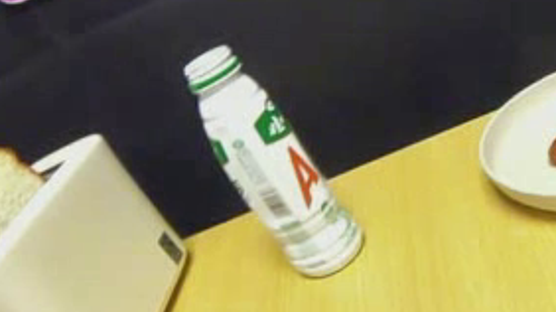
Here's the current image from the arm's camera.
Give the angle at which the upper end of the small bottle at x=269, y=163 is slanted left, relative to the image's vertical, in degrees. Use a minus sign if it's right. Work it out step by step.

Ends: upper x=205, y=53; lower x=342, y=269
Result: 32

